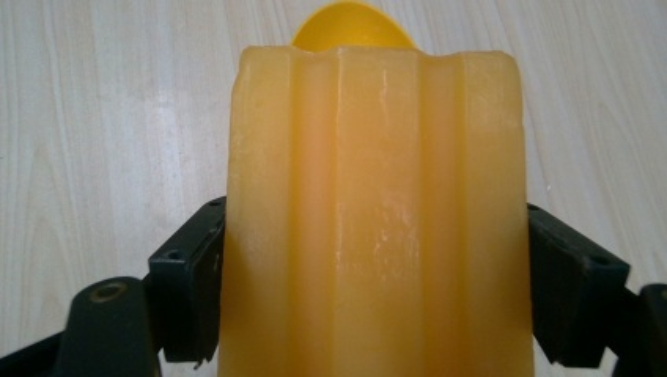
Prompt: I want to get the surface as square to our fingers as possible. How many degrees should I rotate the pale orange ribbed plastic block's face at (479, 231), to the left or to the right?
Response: Turn it right by 1°.

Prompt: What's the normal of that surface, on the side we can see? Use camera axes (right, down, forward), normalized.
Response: x=-0.01, y=-0.09, z=-1.00

